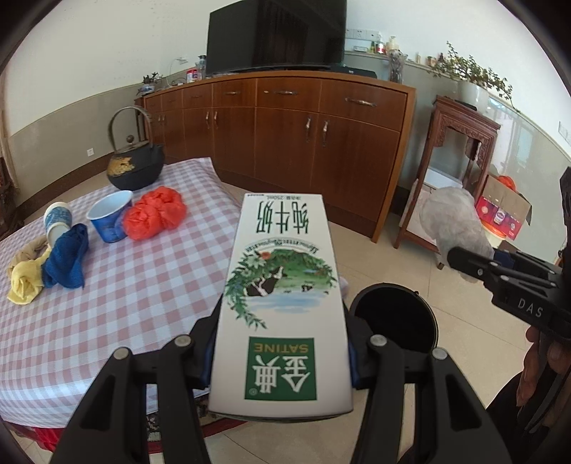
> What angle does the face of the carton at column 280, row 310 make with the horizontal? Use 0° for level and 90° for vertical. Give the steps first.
Normal (right, down, forward): (0.02, -0.72, -0.69)
Up: (0.05, -0.80, -0.60)
Result: 7 degrees
